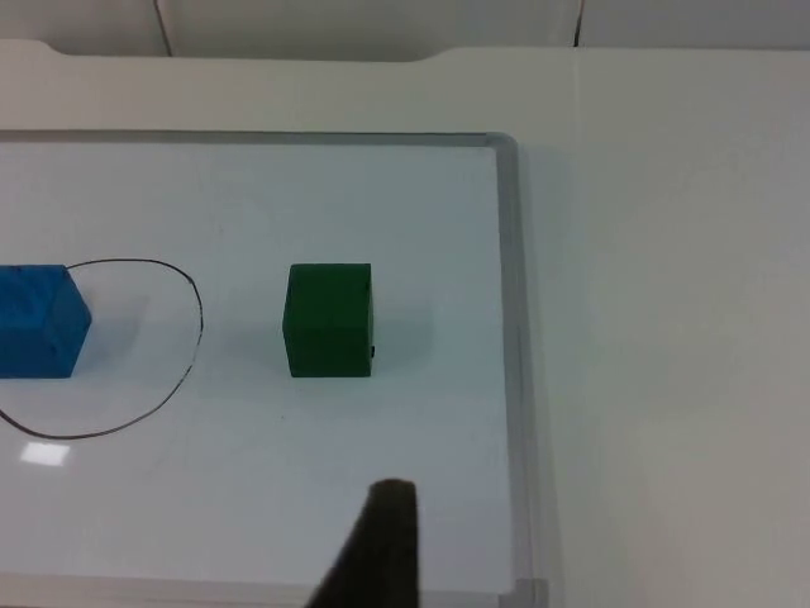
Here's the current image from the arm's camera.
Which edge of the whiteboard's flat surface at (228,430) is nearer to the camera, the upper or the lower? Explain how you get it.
Normal (right, down, forward): (-0.03, -0.67, -0.74)
Result: Lower
